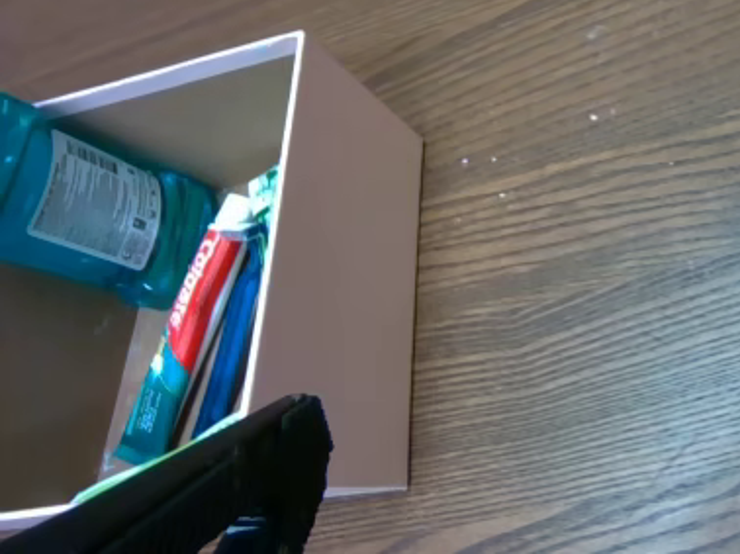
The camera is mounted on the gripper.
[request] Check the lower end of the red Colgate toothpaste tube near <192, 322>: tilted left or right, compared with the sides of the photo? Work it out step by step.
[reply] Ends: lower <135, 462>; upper <242, 199>
Result: left
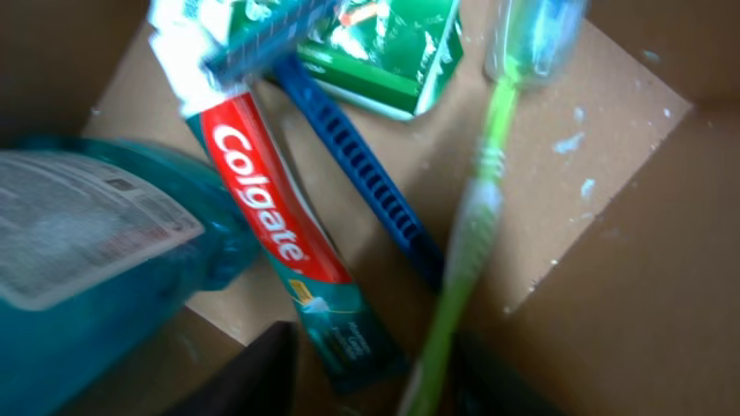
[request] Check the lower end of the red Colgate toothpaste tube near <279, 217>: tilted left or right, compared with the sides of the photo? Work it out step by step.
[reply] Ends: lower <381, 387>; upper <167, 29>
Result: right
